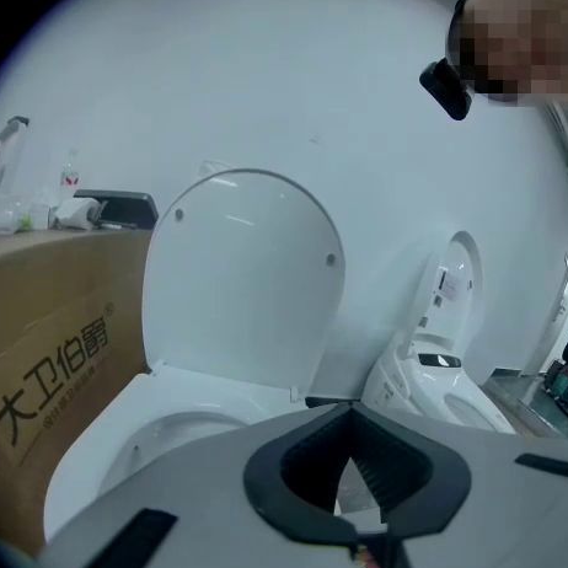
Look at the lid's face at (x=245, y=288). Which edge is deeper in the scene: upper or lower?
The lower edge.
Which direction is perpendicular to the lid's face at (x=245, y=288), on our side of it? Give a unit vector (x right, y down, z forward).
(-0.01, 0.14, -0.99)
